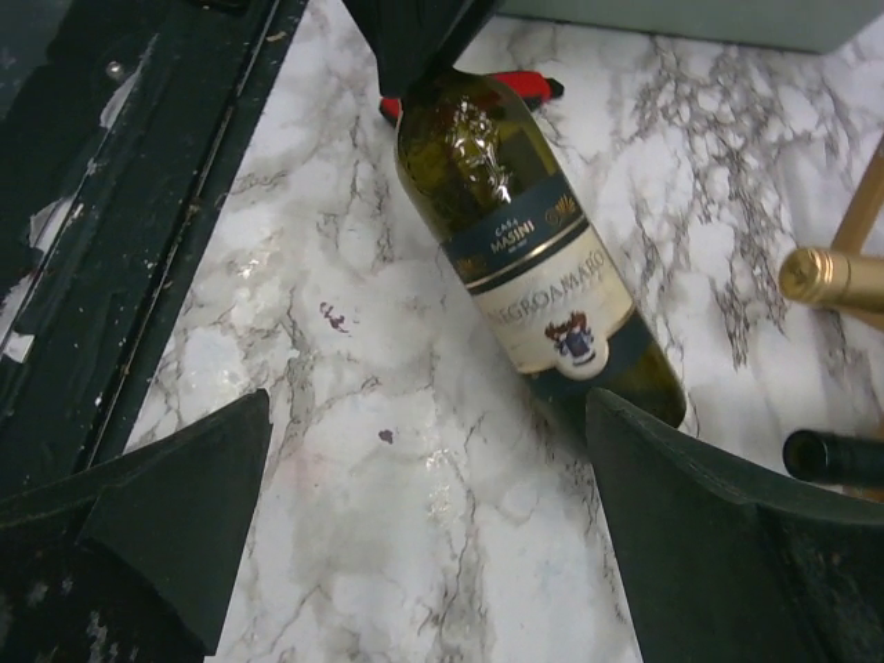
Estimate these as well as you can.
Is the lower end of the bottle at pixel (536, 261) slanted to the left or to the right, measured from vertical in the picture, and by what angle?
32° to the right
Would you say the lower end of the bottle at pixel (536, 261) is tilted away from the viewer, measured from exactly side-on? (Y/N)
Y
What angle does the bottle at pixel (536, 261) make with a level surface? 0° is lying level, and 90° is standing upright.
19°
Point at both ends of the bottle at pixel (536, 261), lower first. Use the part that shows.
(647, 442) and (423, 78)
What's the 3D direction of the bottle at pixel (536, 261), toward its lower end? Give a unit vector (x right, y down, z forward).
[0.55, 0.82, 0.15]
